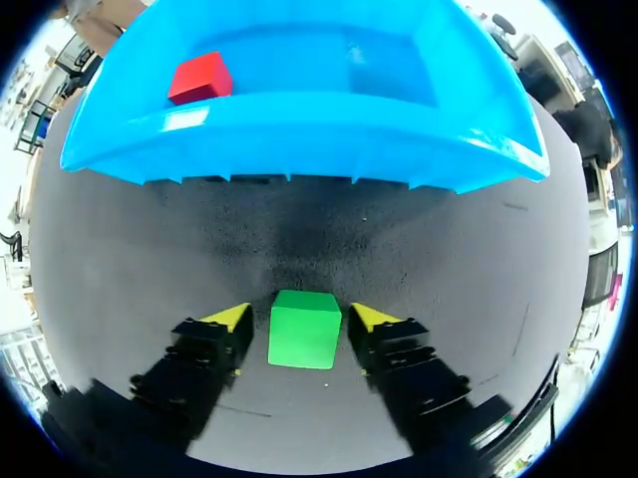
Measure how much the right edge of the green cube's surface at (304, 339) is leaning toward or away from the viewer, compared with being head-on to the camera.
0 degrees
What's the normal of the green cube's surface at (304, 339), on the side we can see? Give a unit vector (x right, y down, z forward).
(0.07, -0.01, -1.00)
